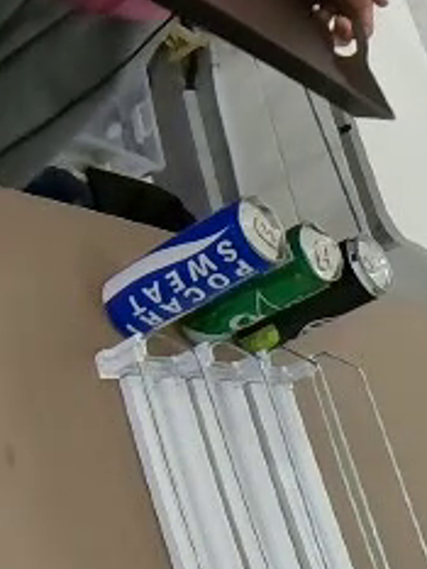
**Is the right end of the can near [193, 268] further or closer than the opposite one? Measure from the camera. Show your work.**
Ends: right [276, 220]; left [110, 318]
Axis, left to right (right, down, forward): x=0.78, y=-0.43, z=-0.46
Result: Closer.

